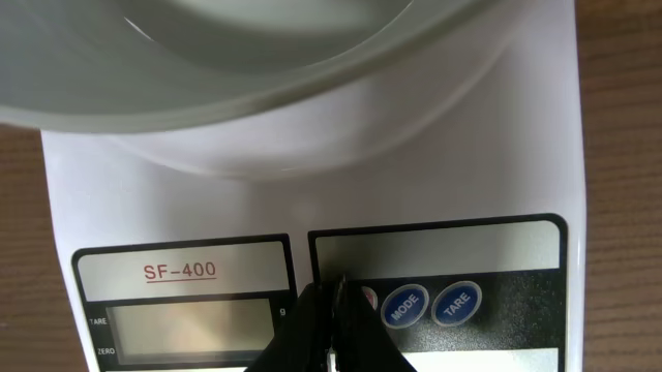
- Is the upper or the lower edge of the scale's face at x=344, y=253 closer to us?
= Upper.
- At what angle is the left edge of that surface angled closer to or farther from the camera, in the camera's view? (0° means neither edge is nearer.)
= 3 deg farther.
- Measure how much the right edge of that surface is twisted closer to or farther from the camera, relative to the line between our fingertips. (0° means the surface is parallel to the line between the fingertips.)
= 4 deg closer.
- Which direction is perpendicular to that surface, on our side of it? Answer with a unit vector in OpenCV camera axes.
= x=-0.09, y=0.14, z=-0.99
